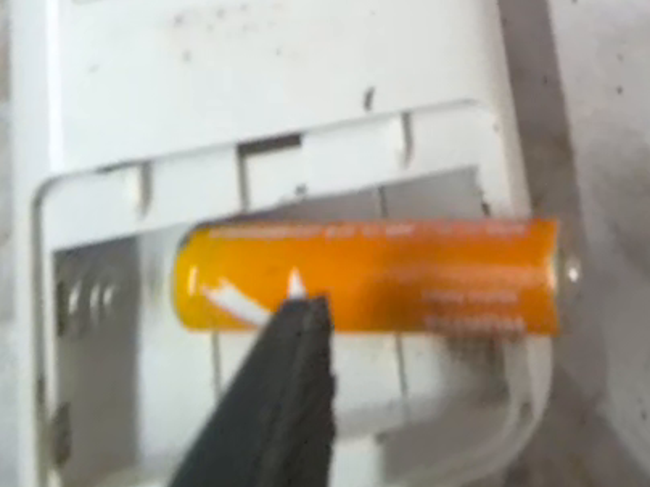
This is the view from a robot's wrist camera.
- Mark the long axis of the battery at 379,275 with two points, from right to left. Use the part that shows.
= 576,286 and 175,264
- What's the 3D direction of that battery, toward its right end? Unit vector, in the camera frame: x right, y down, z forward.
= [0.92, 0.07, -0.39]
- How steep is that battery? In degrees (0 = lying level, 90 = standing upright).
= 20 degrees
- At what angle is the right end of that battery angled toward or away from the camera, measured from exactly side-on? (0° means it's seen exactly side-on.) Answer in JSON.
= {"direction": "toward", "degrees": 21}
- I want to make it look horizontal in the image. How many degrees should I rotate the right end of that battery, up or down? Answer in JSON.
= {"turn": "up", "degrees": 3}
